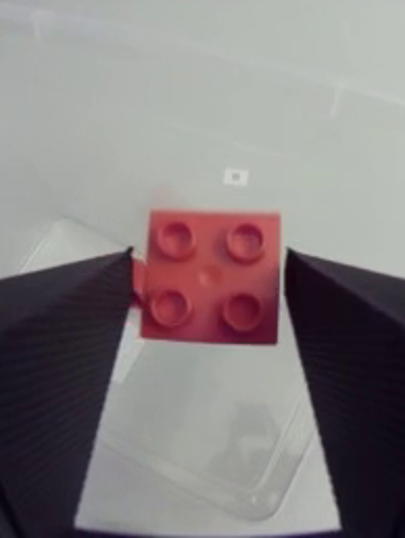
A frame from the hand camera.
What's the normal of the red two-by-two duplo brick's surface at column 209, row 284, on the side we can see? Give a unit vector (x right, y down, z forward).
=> x=-0.06, y=-0.06, z=-1.00
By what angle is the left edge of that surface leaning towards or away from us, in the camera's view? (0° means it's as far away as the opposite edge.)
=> away by 3°
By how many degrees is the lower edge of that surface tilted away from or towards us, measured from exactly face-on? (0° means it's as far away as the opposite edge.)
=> towards by 1°
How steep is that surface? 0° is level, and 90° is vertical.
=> 21°
